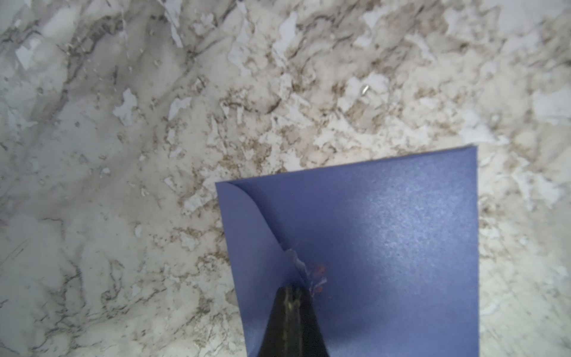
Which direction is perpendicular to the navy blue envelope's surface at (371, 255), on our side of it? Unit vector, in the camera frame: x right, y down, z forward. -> (-0.15, 0.15, -0.98)
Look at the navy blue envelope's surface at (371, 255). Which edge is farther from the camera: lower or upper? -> the lower edge
